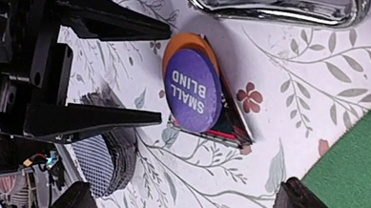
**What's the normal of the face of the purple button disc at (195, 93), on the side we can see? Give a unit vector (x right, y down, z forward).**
(-0.80, 0.17, -0.58)

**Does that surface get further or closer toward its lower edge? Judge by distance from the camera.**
further

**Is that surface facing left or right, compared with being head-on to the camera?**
left

